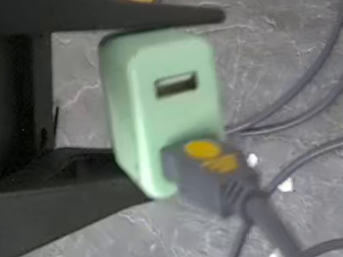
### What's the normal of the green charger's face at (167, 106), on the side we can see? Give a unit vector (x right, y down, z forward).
x=0.29, y=0.12, z=-0.95

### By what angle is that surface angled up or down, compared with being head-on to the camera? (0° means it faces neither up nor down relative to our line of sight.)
Down by 5°.

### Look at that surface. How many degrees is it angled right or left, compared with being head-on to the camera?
Right by 17°.

